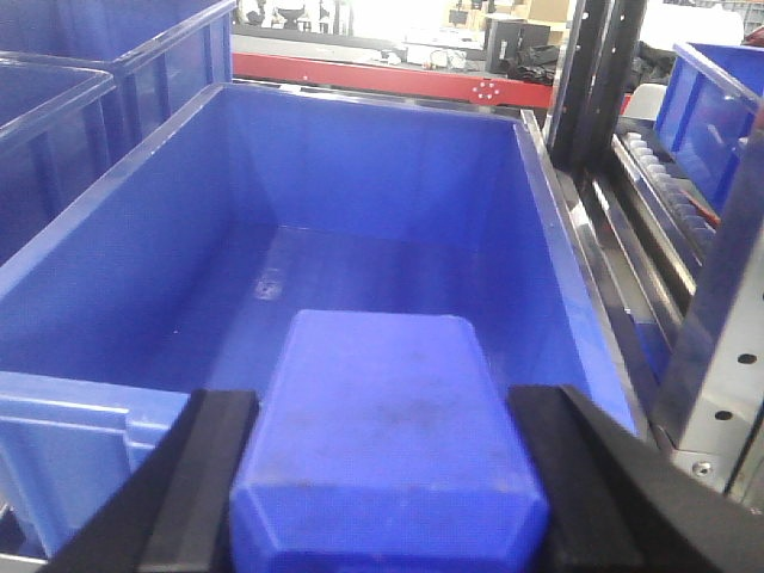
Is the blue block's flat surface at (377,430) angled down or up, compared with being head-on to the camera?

Up

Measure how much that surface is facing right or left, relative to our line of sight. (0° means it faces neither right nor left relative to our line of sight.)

Right by 4 degrees

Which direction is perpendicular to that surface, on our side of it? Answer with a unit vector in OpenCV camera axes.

x=0.05, y=-0.91, z=-0.41

